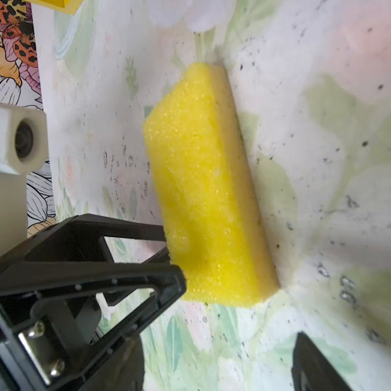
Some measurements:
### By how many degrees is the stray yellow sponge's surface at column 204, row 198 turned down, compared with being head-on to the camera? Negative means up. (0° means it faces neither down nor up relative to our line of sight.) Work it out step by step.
Normal (right, down, forward): (-0.77, 0.10, -0.63)
Result: 9

